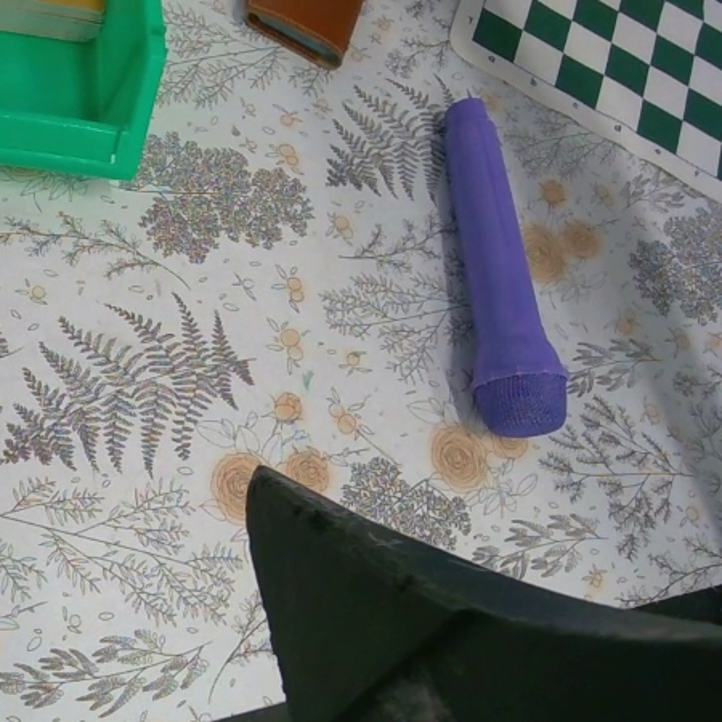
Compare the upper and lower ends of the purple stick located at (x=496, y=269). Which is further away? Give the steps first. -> Ends: upper (x=459, y=102); lower (x=532, y=435)
Axis, lower to upper (right, down, forward): [-0.11, -0.92, 0.38]
Result: Upper
